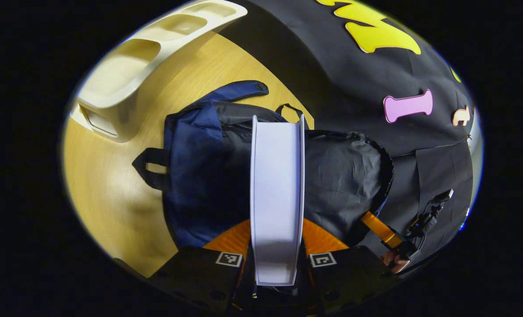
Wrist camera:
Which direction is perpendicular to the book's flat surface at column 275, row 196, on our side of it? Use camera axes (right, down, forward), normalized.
[-0.11, -0.09, -0.99]
